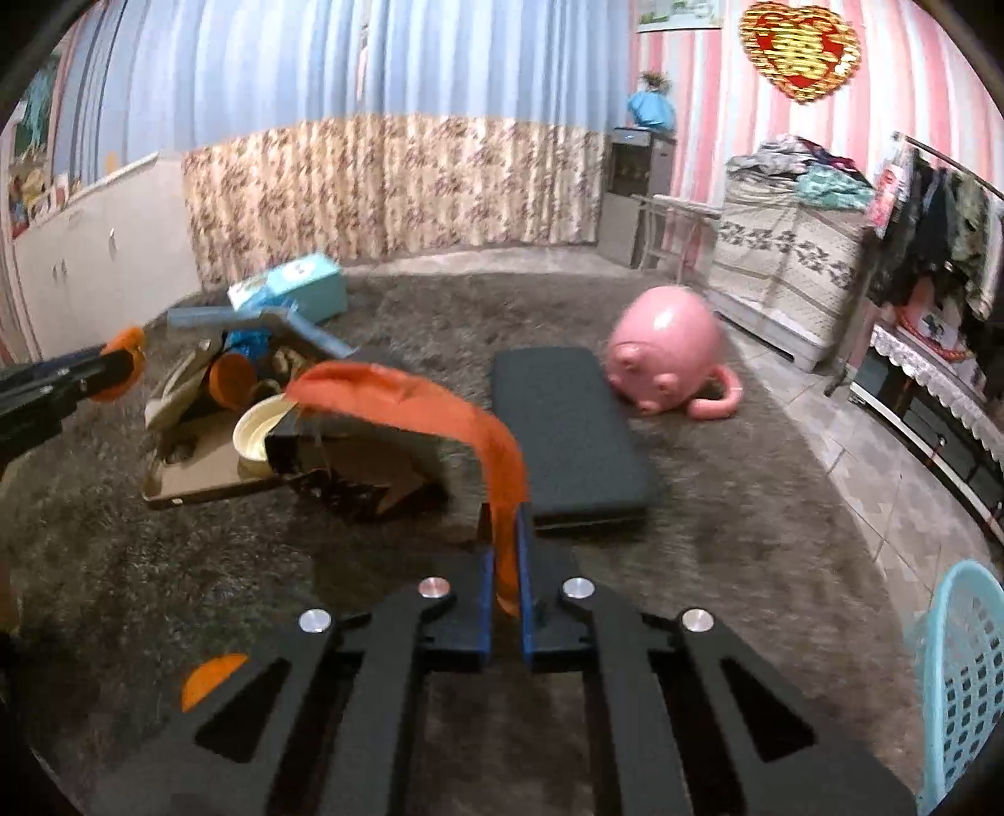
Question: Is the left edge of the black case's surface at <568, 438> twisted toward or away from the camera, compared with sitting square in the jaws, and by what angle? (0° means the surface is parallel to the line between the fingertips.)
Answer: 2° away from the camera

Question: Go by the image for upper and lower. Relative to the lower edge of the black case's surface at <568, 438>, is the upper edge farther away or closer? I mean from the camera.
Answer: farther away

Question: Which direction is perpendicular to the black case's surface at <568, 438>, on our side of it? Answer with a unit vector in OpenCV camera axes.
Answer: [-0.04, -0.78, -0.62]

